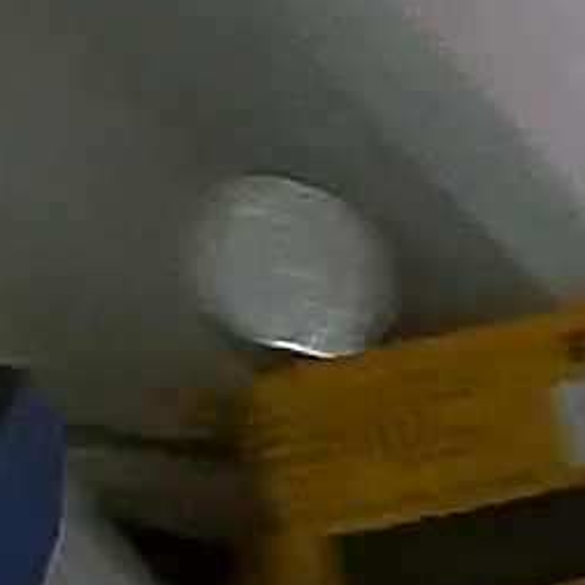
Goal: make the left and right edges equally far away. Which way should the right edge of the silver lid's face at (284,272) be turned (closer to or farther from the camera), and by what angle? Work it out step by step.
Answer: Normal (right, down, forward): x=0.19, y=-0.45, z=-0.87
Result: Turn it 12 degrees closer to the camera
